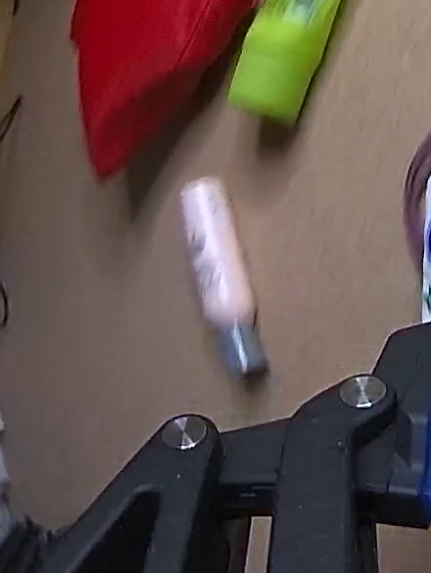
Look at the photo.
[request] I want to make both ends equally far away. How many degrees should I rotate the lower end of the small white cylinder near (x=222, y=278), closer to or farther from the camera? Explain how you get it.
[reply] Ends: lower (x=251, y=375); upper (x=200, y=178)
Axis, upper to lower (right, down, forward): x=0.23, y=0.95, z=-0.19
Result: turn it 12 deg farther from the camera
